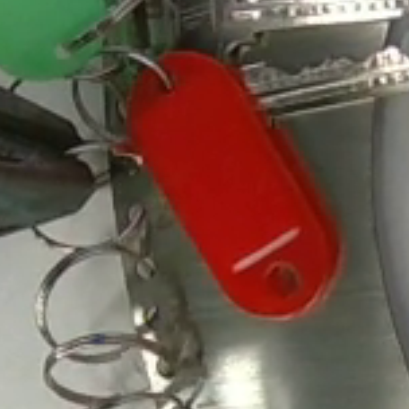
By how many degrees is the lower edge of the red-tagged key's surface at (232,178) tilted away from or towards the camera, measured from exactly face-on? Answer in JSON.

{"direction": "towards", "degrees": 3}

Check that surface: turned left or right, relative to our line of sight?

left

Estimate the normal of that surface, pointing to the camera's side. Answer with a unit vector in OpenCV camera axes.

x=-0.39, y=-0.03, z=-0.92

